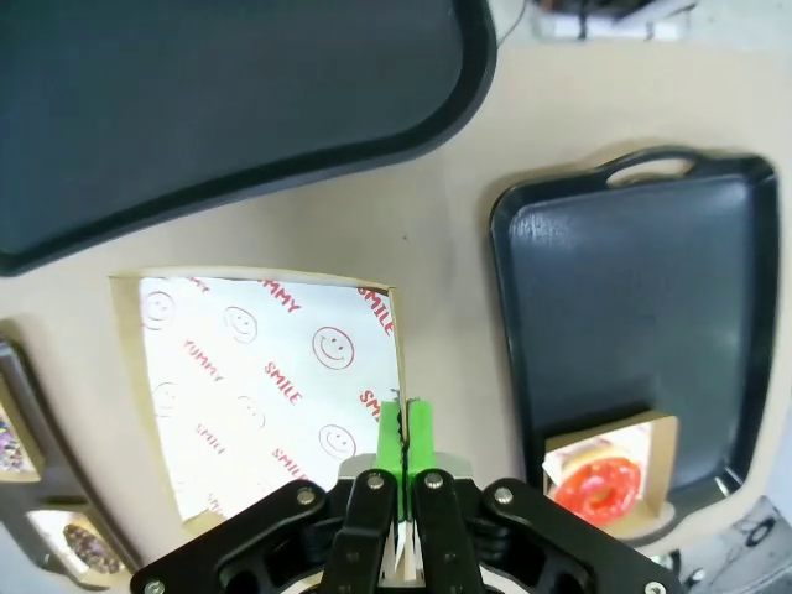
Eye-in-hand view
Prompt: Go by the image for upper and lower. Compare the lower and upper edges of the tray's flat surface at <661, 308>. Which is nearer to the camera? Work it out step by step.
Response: Normal (right, down, forward): (0.00, 0.28, -0.96)
Result: upper

